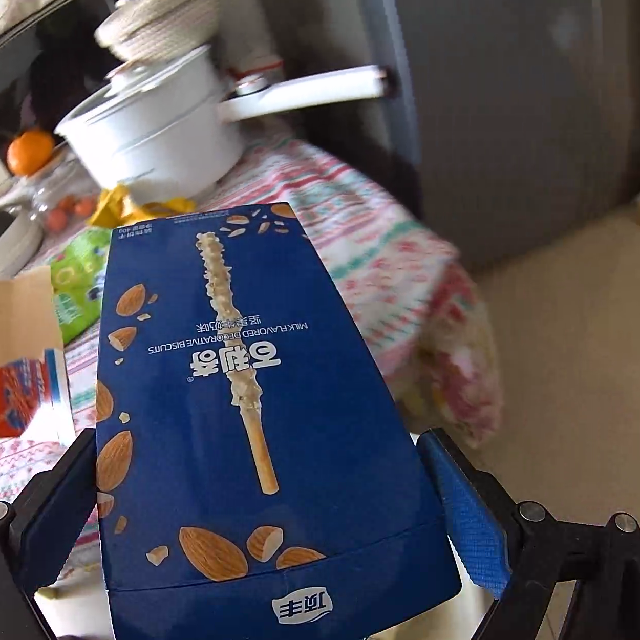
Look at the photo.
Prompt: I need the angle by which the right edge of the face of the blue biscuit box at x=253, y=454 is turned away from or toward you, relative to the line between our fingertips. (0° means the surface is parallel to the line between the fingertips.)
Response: 0°

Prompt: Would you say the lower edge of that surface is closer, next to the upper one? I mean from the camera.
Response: yes

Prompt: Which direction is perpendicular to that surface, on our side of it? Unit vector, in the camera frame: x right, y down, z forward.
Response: x=0.11, y=-0.70, z=-0.71

